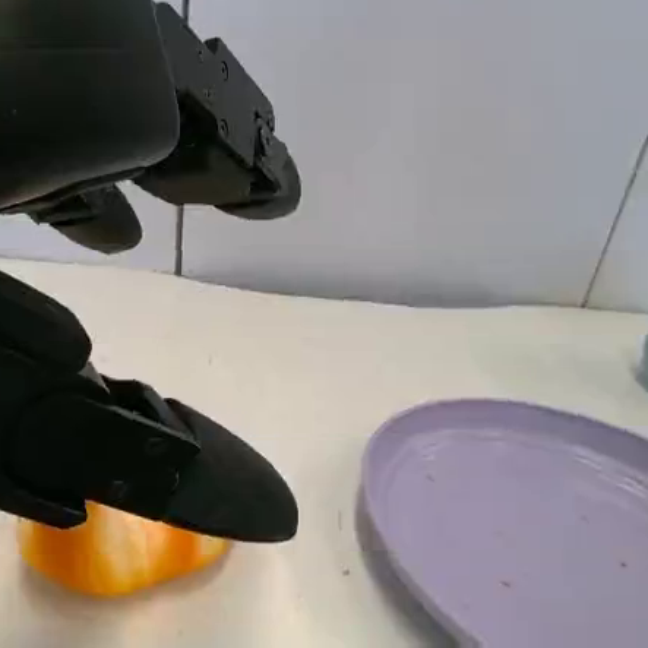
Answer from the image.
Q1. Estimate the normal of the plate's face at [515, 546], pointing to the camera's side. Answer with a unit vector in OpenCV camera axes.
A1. (0.14, -0.89, -0.43)

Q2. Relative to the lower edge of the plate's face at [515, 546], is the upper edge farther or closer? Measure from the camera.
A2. Farther.

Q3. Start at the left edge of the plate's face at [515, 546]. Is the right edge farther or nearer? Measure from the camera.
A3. Farther.

